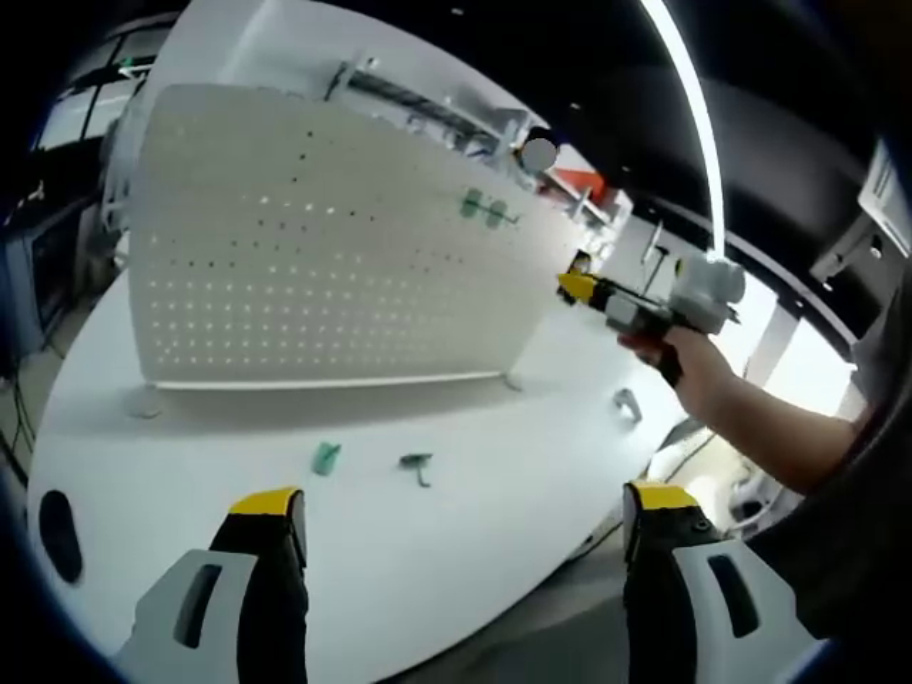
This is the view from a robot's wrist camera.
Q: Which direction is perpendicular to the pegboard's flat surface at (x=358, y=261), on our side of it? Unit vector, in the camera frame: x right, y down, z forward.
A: [0.53, 0.56, -0.64]
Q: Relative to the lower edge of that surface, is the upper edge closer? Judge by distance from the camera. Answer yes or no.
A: yes
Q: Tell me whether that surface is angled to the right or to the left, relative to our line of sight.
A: to the right
